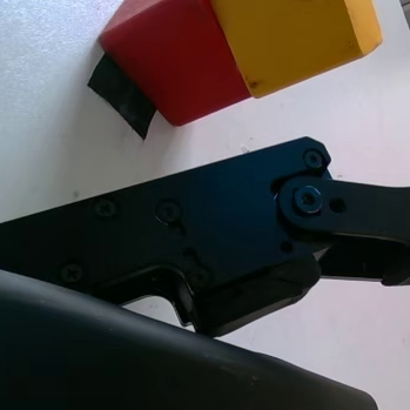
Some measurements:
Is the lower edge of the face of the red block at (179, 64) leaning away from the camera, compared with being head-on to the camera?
Yes.
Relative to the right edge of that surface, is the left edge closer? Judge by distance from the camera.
No.
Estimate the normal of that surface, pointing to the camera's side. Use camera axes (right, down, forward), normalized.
(-0.24, 0.73, -0.64)
